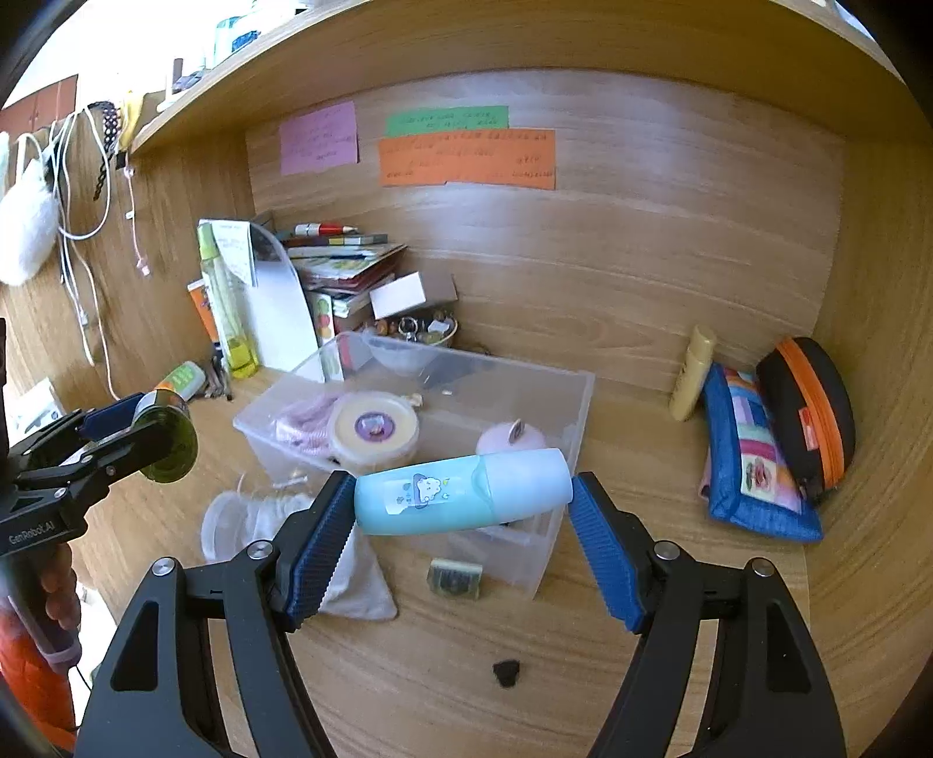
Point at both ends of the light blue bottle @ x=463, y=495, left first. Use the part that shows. x=354, y=511 and x=571, y=473
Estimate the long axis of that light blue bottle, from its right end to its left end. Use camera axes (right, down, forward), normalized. x=-0.98, y=0.14, z=-0.14
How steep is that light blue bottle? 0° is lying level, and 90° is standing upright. 1 degree
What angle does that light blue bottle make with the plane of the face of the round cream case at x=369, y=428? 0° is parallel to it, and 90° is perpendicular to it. 10 degrees
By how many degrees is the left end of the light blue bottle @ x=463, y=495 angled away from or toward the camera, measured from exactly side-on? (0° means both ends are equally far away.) Toward by 5 degrees
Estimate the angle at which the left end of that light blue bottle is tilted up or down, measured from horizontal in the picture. Down by 10 degrees
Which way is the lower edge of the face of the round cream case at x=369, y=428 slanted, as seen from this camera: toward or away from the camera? Toward
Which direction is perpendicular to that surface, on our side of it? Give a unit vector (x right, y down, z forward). x=0.16, y=-0.74, z=-0.65
